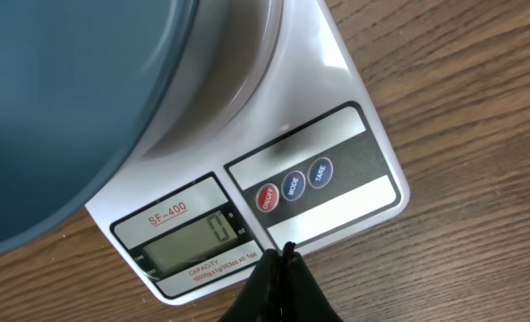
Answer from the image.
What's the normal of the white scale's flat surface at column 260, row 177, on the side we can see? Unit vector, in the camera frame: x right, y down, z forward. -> [-0.12, 0.30, -0.95]
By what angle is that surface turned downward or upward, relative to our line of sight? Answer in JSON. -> {"direction": "down", "degrees": 21}
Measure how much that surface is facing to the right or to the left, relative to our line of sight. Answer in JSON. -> {"direction": "left", "degrees": 8}
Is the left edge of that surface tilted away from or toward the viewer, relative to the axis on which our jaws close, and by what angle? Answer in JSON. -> {"direction": "away", "degrees": 3}
